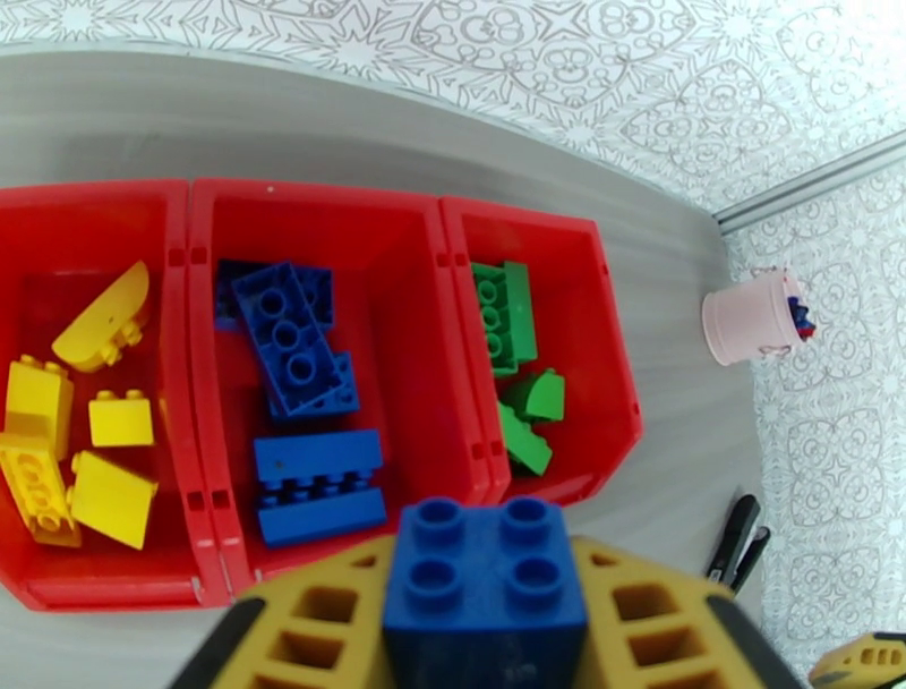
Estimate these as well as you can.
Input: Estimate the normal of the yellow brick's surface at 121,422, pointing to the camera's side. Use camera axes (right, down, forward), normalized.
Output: [0.55, -0.16, -0.82]
